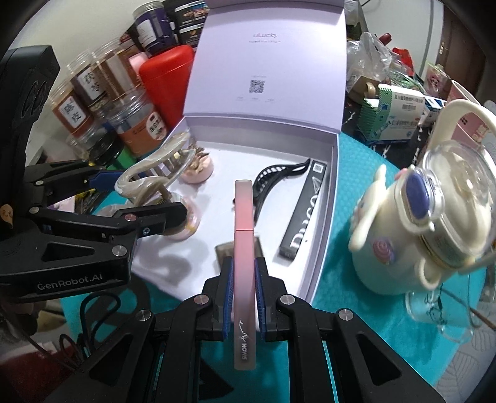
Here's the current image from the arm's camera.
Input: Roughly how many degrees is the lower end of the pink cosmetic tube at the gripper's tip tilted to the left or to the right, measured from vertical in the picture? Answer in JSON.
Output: {"direction": "none", "degrees": 0}
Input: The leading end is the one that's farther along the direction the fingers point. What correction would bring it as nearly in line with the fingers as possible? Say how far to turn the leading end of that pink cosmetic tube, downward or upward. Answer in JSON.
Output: {"turn": "down", "degrees": 50}
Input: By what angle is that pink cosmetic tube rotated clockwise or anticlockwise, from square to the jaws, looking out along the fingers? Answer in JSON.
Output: {"direction": "none", "degrees": 0}
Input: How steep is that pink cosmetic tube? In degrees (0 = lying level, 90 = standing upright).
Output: 0 degrees
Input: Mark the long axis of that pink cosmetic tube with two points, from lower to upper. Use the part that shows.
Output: x=244, y=370 and x=243, y=180
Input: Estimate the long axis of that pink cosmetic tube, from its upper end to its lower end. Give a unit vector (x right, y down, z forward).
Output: x=0.01, y=0.89, z=-0.46
